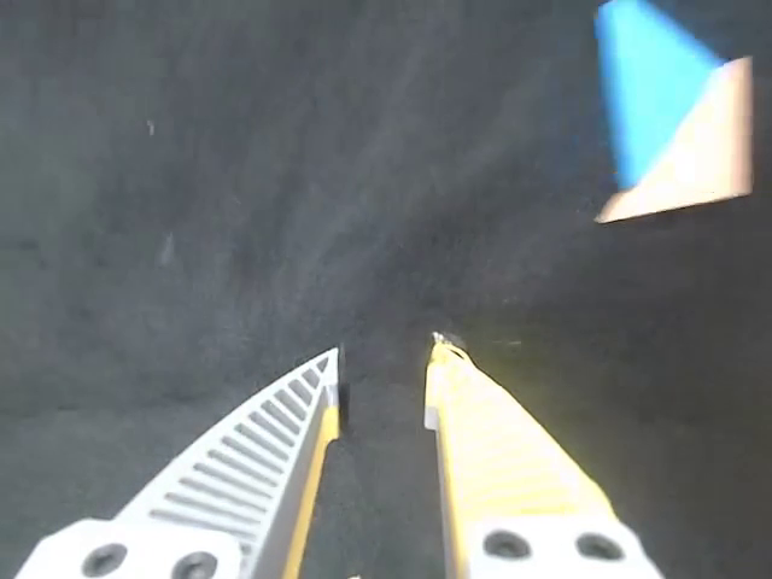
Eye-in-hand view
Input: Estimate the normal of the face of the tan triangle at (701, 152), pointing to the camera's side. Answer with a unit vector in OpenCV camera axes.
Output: [-0.01, 0.19, -0.98]
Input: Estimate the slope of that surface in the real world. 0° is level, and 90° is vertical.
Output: 3 deg.
